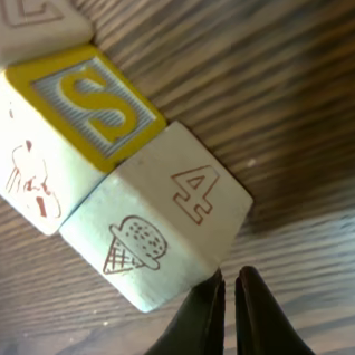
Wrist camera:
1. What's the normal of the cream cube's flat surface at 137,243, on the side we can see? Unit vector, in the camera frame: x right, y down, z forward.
[-0.37, 0.36, -0.86]
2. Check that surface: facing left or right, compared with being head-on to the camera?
Left.
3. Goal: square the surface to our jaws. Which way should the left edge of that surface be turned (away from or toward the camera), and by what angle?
Turn it 14 deg toward the camera.
